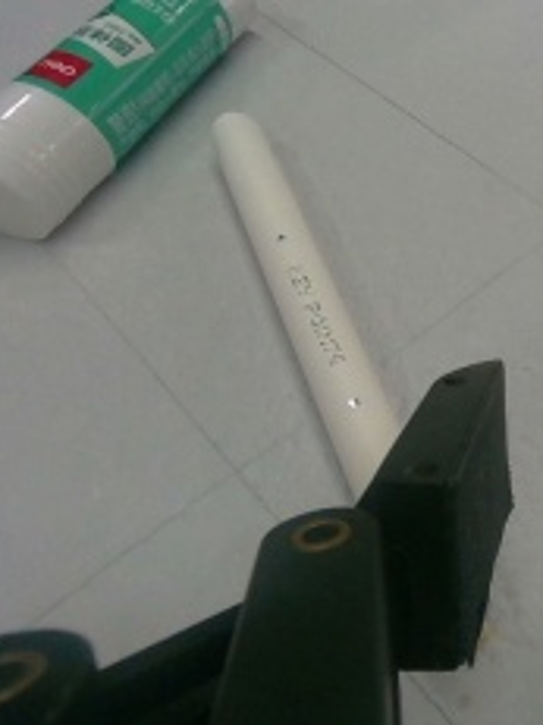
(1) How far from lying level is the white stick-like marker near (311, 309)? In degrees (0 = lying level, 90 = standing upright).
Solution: 1 degree
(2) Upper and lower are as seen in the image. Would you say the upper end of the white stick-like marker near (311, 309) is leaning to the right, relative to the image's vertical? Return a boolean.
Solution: false
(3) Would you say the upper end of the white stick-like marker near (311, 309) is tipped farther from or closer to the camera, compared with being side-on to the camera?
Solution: farther
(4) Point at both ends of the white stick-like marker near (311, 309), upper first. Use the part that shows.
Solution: (225, 114) and (387, 482)
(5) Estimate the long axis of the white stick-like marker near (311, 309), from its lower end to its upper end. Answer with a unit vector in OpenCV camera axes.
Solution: (-0.25, -0.72, 0.65)
